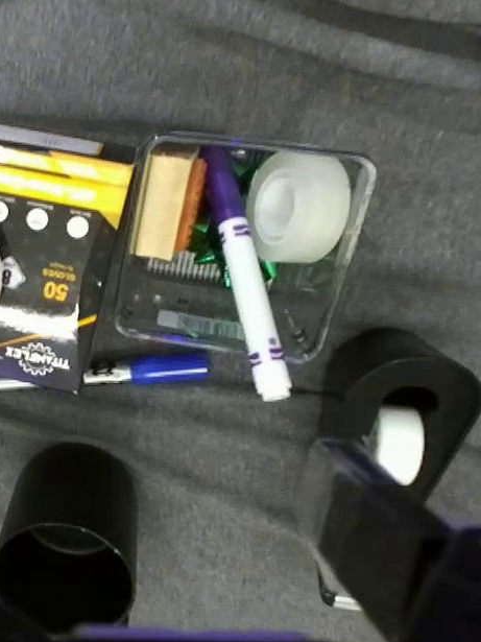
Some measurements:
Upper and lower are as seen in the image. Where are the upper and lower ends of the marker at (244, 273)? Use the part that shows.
(209, 144) and (278, 400)
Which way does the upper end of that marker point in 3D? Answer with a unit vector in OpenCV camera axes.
x=-0.24, y=-0.92, z=0.31
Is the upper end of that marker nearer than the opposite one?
no
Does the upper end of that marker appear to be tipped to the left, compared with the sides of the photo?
yes
